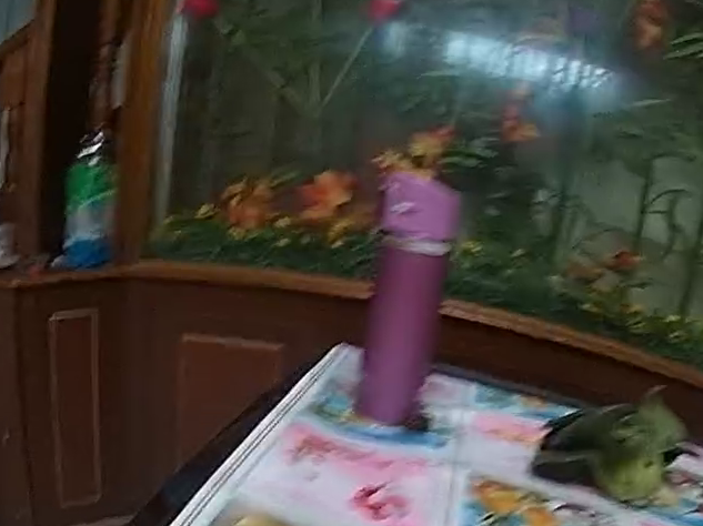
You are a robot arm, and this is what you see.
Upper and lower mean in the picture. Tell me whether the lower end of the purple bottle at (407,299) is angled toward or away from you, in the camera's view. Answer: Away.
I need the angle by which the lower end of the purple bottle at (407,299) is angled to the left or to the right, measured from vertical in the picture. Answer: 9 deg left.
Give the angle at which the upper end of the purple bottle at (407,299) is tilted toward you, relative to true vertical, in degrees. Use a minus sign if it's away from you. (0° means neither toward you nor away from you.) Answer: 1
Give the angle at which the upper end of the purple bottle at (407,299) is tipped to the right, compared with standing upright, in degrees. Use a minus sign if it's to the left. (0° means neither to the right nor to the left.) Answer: -3
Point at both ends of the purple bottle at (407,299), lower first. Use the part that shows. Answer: (386,424) and (426,175)
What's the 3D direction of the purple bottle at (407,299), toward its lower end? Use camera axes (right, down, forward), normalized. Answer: [-0.12, 0.98, 0.13]
